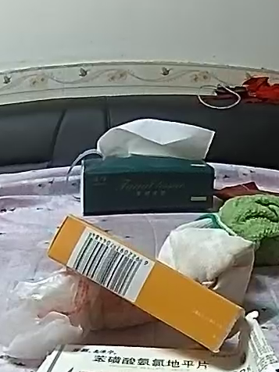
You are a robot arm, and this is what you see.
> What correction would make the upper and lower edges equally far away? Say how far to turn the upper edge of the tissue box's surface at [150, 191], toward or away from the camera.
Turn it 6° away from the camera.
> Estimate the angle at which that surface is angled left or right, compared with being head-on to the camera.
7° right.
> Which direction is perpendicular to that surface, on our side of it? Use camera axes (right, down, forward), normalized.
x=0.09, y=0.09, z=-0.99
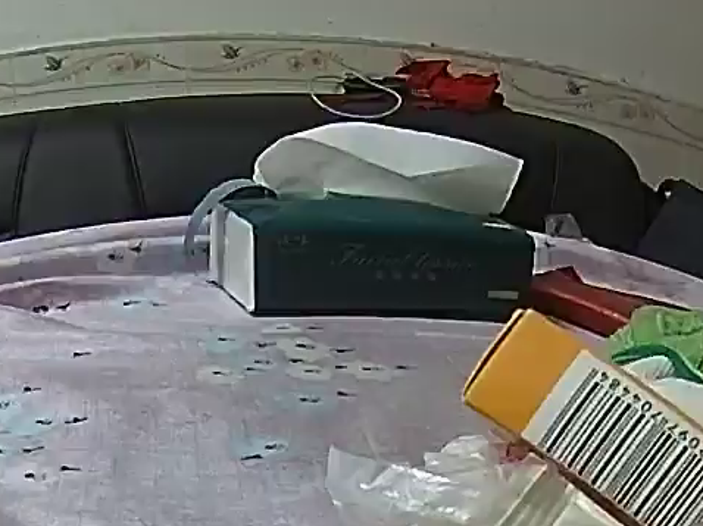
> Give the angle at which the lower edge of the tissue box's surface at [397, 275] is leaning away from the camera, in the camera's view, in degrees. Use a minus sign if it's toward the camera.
8
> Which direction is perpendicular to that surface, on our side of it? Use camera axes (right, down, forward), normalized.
x=0.30, y=0.11, z=-0.95
